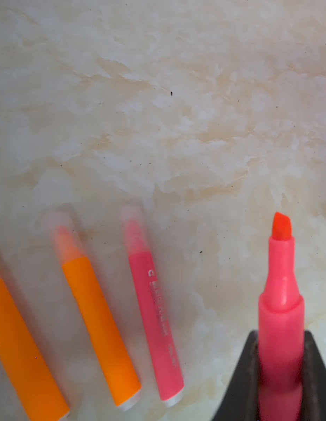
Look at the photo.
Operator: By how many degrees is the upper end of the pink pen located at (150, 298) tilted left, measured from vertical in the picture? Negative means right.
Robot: 14
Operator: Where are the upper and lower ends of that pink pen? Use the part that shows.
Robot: (126, 204) and (176, 403)
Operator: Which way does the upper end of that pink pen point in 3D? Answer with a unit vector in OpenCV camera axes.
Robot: [-0.24, -0.90, 0.35]
